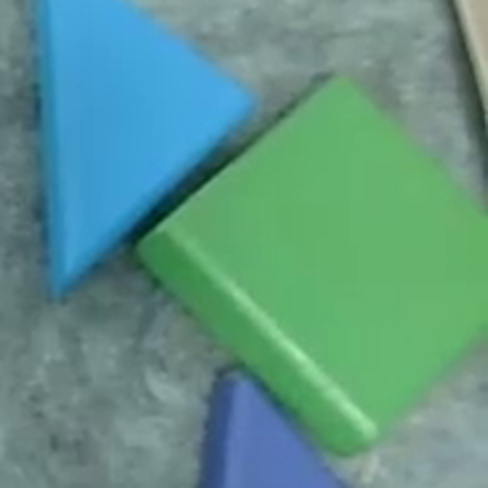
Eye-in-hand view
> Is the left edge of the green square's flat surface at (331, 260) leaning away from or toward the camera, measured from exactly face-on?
Toward
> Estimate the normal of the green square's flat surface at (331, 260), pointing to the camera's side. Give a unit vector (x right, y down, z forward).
(0.42, -0.41, -0.81)
